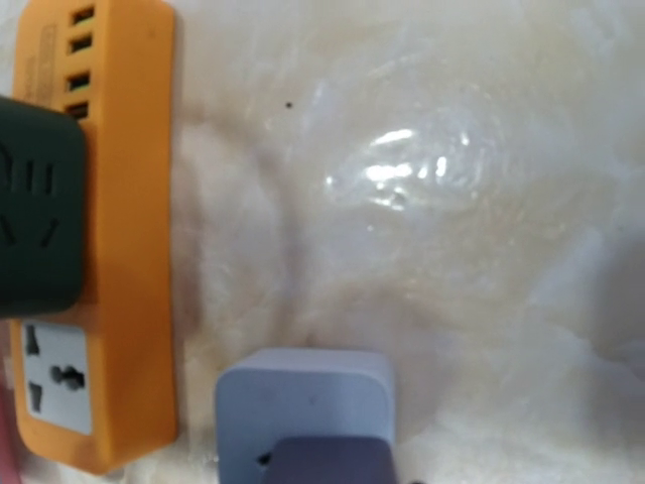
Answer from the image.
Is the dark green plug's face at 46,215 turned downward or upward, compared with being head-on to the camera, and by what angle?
up by 2 degrees
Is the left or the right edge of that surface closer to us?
left
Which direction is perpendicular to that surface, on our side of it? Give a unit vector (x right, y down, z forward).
[0.92, 0.00, -0.38]
